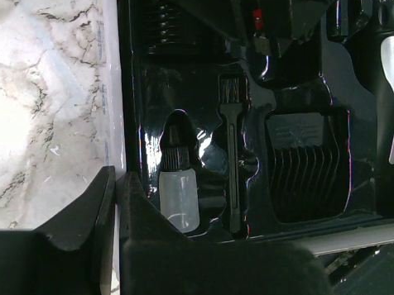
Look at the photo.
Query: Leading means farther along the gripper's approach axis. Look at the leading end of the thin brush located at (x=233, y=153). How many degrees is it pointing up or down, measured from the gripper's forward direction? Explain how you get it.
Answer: Ends: upper (x=230, y=76); lower (x=235, y=232)
Axis, lower to upper (right, down, forward): x=-0.04, y=-0.99, z=-0.09
Fingers: x=-0.13, y=-0.78, z=0.61
Result: up by 43 degrees
